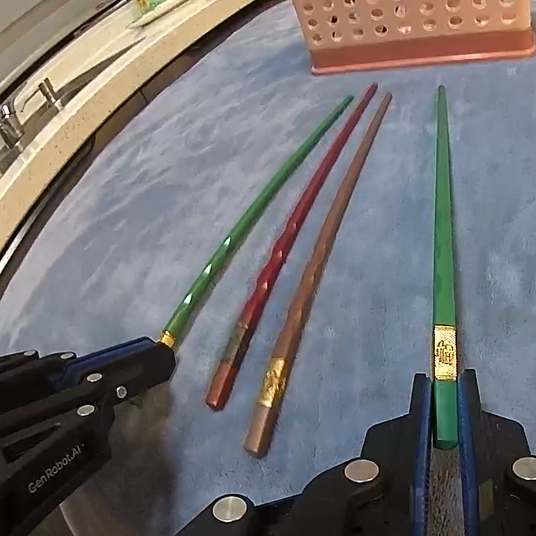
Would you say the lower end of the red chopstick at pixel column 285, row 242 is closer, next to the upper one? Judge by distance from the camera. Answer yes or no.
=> Yes.
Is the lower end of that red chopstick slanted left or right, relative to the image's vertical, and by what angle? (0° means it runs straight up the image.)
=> 27° left.
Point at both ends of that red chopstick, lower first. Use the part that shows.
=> column 212, row 409 and column 376, row 84
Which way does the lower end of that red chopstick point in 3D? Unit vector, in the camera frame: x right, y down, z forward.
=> (-0.40, 0.80, -0.45)
